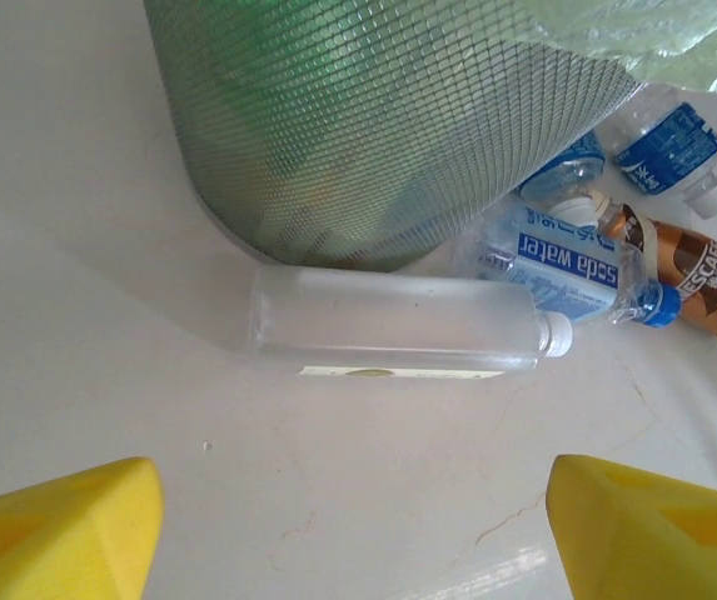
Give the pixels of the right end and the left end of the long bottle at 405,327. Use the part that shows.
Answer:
571,336 and 250,319
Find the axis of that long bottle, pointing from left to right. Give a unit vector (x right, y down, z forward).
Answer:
(0.97, 0.06, 0.22)
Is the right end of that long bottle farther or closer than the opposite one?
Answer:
Farther.
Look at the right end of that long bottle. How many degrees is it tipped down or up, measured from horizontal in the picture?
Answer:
3 degrees down.
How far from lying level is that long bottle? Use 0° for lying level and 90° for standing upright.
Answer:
2 degrees.
